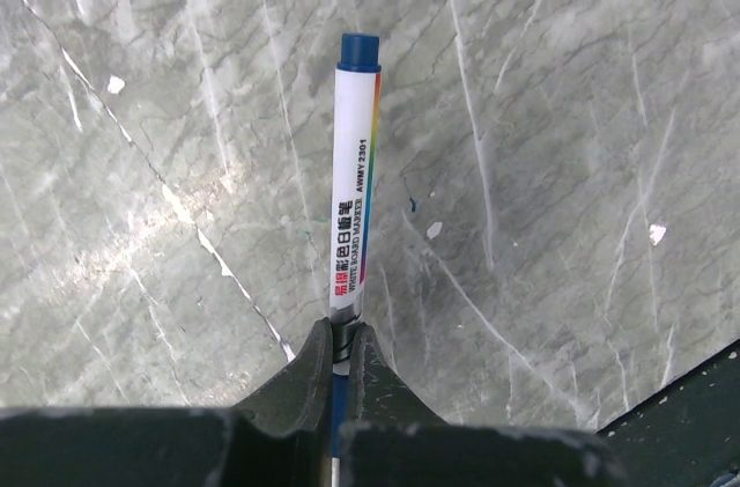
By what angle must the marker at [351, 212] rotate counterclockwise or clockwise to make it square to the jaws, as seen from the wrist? turn it counterclockwise by 4 degrees
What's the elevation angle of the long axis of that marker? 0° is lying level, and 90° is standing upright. 20 degrees
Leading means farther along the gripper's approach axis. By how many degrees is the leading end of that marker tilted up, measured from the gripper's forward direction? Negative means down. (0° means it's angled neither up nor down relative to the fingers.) 70
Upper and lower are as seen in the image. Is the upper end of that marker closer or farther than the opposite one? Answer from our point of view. closer
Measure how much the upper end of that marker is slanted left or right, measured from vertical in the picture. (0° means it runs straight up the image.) right by 3 degrees
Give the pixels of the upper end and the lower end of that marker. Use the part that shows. [361, 34] and [342, 375]
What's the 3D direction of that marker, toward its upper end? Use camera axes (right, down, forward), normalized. x=0.07, y=-0.90, z=-0.44
